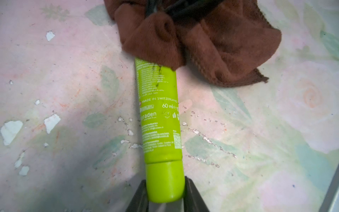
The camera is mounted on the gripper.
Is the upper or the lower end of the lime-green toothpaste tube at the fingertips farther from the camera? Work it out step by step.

Ends: upper column 157, row 57; lower column 165, row 202
Axis, lower to upper (right, down, forward): x=-0.08, y=-0.95, z=0.30
Result: Upper

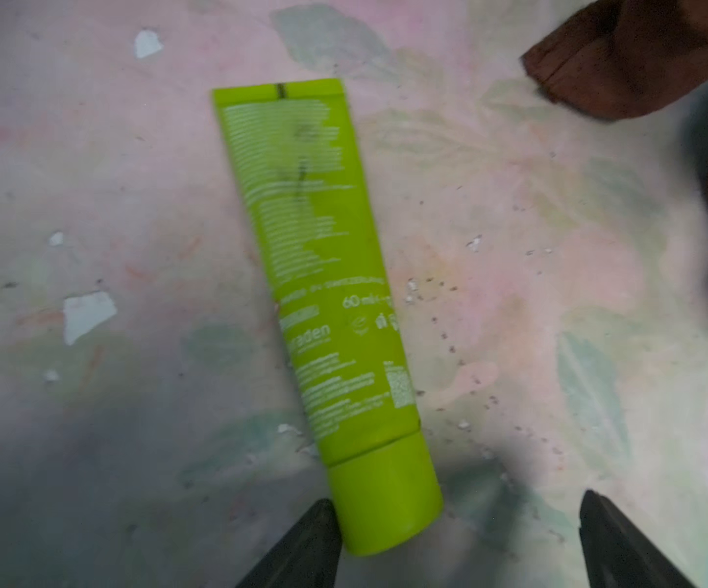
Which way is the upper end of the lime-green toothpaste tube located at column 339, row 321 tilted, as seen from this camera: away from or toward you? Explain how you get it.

Ends: upper column 273, row 81; lower column 400, row 543
Axis, lower to upper (right, down, forward): x=-0.26, y=-0.93, z=0.25
Result: Away

